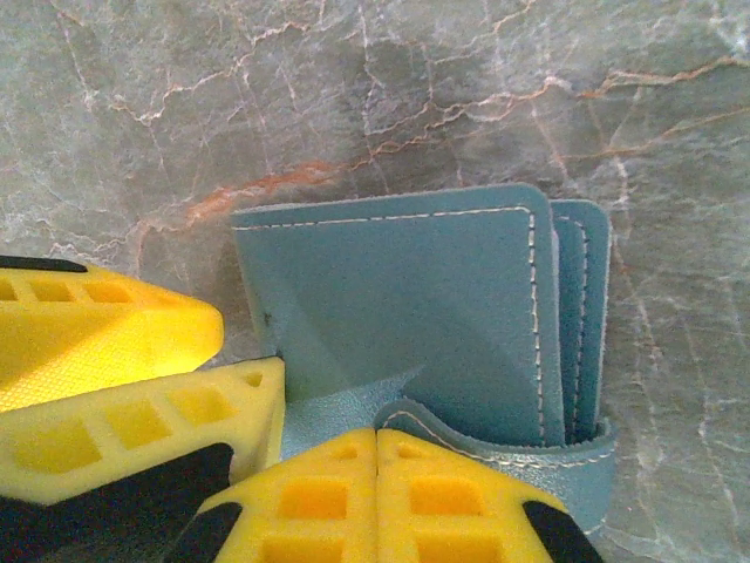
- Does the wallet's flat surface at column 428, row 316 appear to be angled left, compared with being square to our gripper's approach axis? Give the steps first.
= Normal (right, down, forward): x=-0.48, y=0.28, z=-0.83
Fingers: x=0.01, y=-0.44, z=0.90
Result: Yep.
